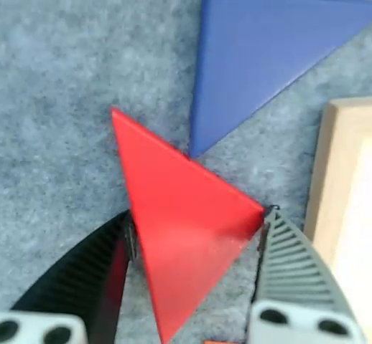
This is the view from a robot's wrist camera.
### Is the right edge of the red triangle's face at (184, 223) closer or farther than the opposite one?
Farther

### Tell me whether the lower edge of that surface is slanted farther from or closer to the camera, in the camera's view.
Farther

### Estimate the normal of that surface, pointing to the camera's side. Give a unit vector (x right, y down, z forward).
(0.17, 0.41, -0.89)

